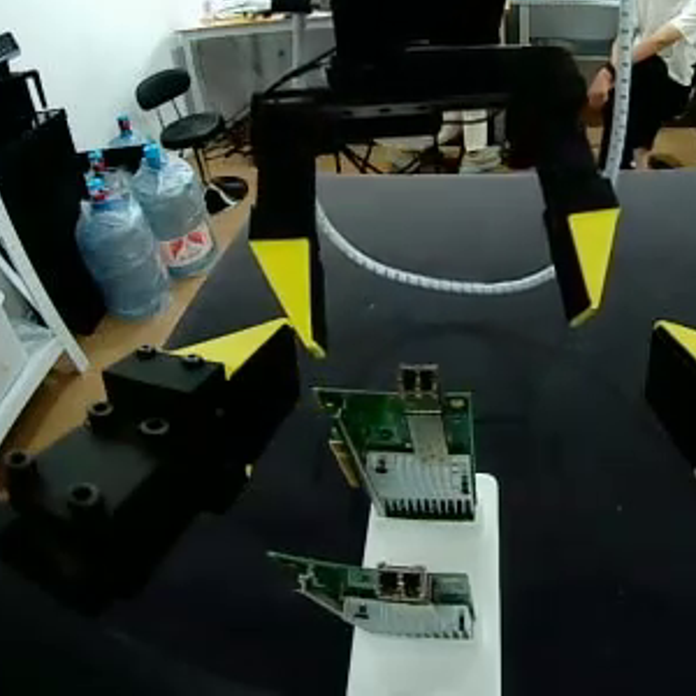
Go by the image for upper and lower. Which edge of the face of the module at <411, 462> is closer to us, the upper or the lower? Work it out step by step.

Normal (right, down, forward): (-0.19, 0.68, -0.70)
Result: upper

